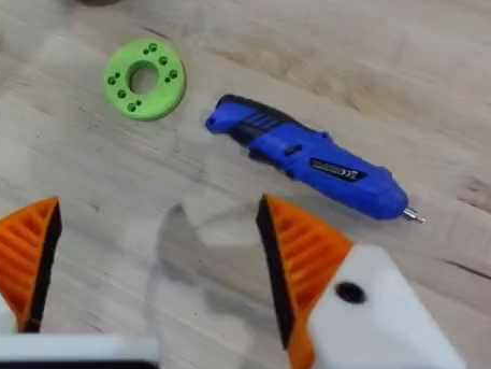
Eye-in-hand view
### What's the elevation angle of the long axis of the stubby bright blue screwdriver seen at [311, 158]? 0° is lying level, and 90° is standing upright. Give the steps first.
Ends: left [216, 103]; right [423, 222]
Axis, right to left (right, down, forward): [-0.85, -0.53, 0.02]
Up: [0.05, -0.04, -1.00]
Result: 2 degrees

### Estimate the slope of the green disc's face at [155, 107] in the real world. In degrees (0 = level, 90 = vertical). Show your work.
Normal (right, down, forward): [0.05, -0.04, -1.00]
Up: [0.05, -0.04, -1.00]
Result: 0 degrees

